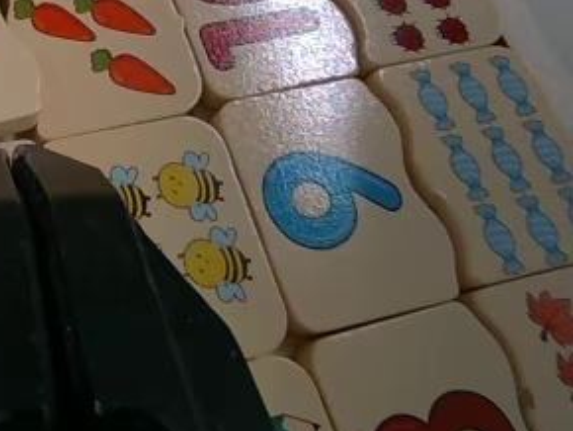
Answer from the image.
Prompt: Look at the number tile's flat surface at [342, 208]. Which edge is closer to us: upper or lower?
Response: Lower

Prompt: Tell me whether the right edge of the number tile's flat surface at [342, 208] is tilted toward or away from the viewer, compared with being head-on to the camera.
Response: Away

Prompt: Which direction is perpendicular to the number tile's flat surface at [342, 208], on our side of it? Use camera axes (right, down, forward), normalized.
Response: (0.44, -0.27, -0.85)

